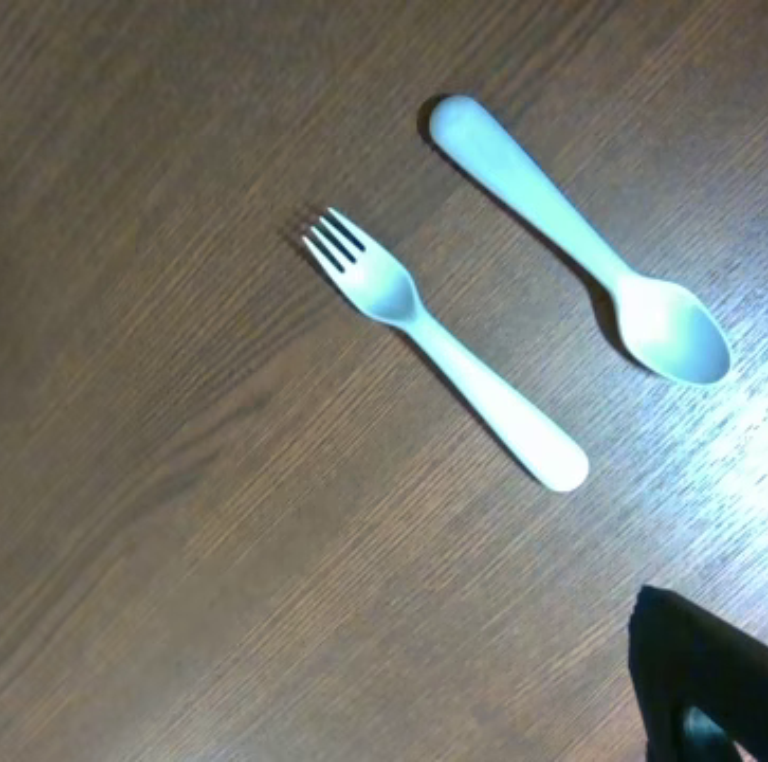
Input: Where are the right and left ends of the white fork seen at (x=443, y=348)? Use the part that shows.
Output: (x=580, y=483) and (x=314, y=223)
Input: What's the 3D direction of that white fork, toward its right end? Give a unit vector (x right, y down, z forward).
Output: [0.70, 0.69, 0.17]
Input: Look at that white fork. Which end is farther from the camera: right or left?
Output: Right
